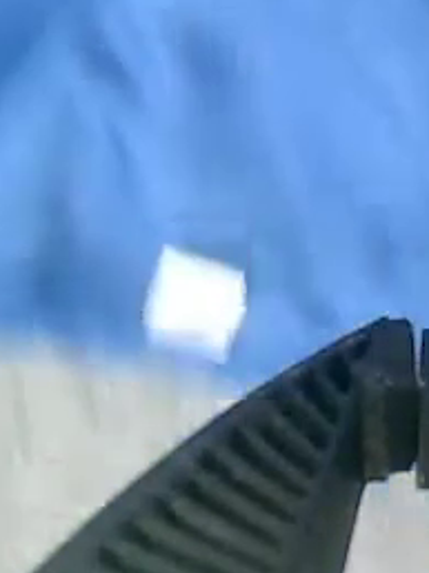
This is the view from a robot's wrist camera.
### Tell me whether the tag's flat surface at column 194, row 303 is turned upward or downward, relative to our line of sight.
down

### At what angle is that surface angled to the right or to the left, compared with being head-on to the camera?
17° left

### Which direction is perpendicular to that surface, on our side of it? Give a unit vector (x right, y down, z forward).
(-0.24, 0.45, -0.86)

